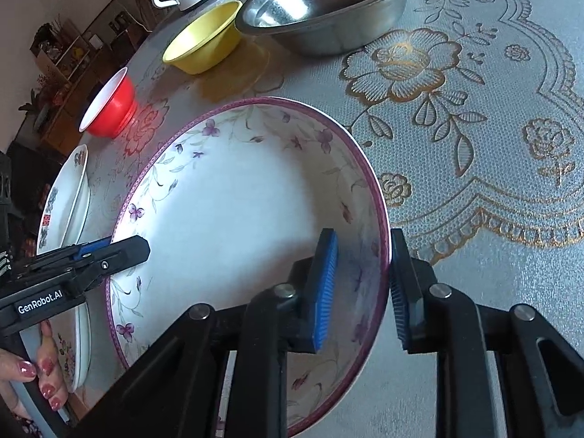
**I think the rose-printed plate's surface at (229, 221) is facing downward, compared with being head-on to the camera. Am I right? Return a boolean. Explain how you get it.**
Normal (right, down, forward): [-0.43, -0.31, -0.84]
Result: False

